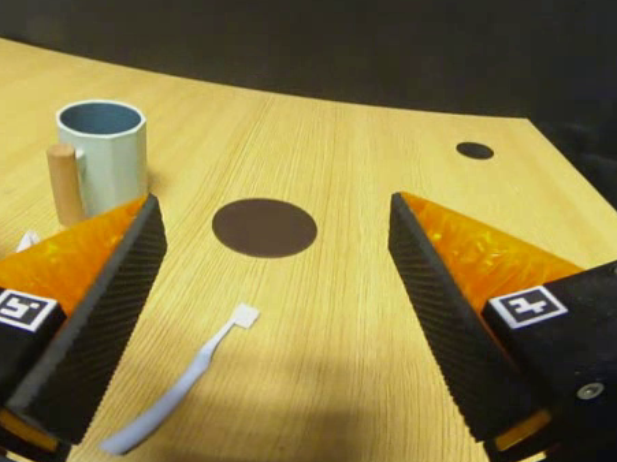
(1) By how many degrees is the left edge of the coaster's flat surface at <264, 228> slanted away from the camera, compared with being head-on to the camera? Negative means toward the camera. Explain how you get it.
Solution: Normal (right, down, forward): (0.14, -0.71, -0.69)
Result: -8
